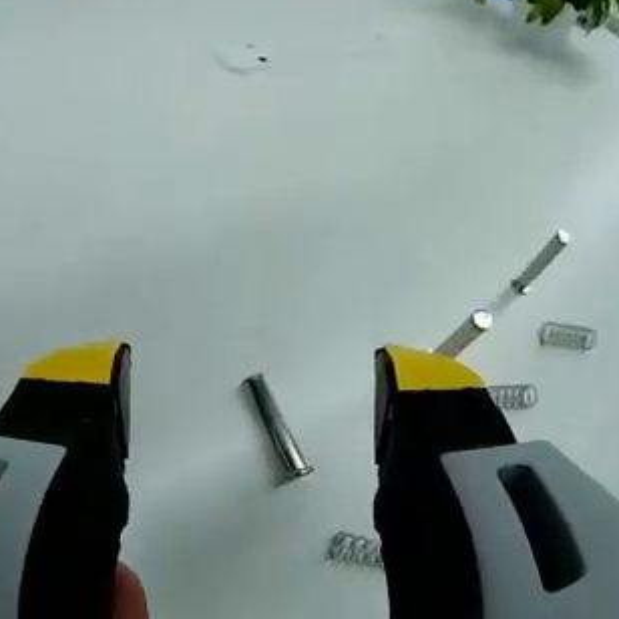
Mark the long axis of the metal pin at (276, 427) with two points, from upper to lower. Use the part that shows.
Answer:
(251, 376) and (301, 477)
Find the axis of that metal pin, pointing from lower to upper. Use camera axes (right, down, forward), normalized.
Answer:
(-0.46, -0.82, 0.35)
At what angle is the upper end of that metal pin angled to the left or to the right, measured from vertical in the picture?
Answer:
26 degrees left.
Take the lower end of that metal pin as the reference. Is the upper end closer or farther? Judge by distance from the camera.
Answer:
Farther.
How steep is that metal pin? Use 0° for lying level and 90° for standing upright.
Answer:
0 degrees.
